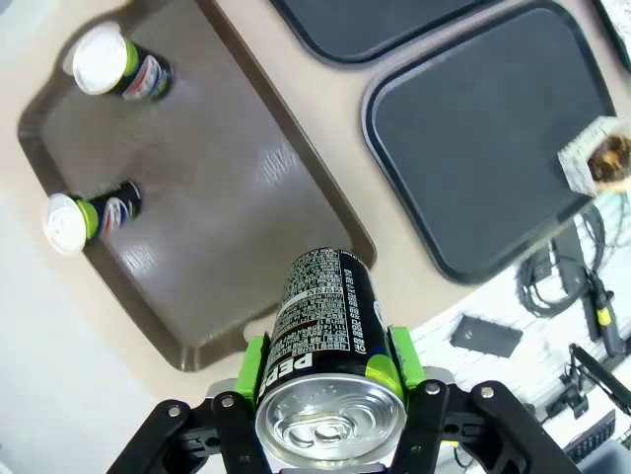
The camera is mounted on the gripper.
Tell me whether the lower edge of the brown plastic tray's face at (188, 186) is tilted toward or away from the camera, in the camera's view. away
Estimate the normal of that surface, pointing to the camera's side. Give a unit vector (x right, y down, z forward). [0.04, 0.27, -0.96]
